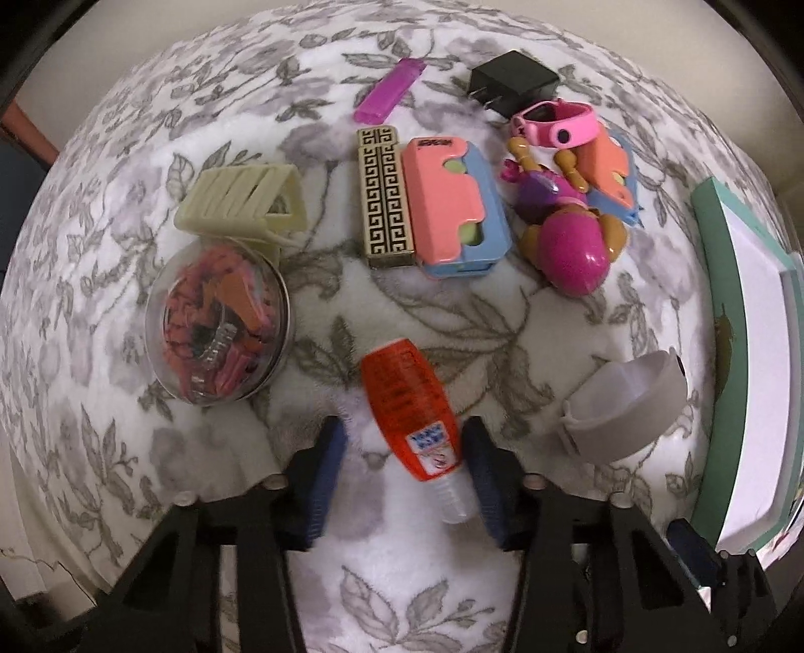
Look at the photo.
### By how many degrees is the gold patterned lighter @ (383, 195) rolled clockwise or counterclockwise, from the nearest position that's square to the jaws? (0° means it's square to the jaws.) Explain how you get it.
Ends: upper (375, 125); lower (392, 266)
Axis, lower to upper (right, down, forward): x=-0.11, y=-0.97, z=0.21
Fingers: x=-0.01, y=-0.21, z=0.98
Result: 7° counterclockwise

